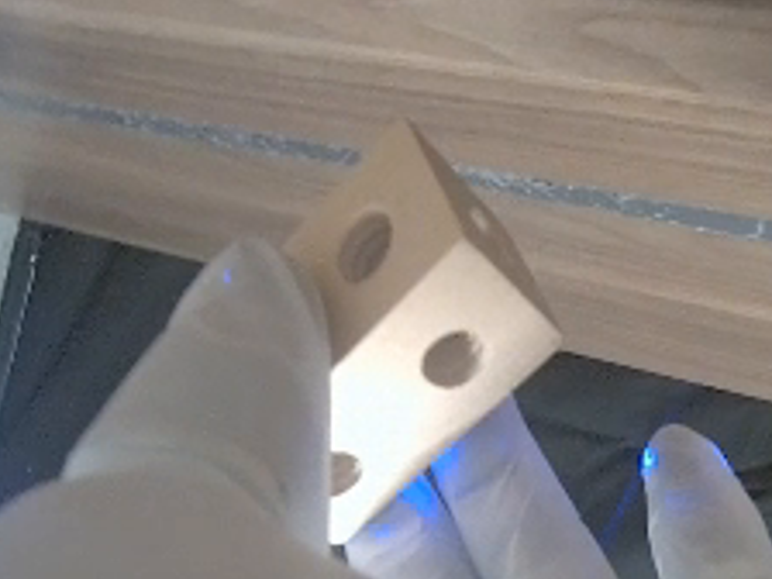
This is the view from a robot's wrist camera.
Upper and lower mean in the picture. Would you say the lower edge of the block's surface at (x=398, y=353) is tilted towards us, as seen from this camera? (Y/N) N
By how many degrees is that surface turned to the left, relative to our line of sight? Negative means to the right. -8
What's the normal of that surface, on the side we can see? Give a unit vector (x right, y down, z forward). [0.11, 0.45, -0.89]
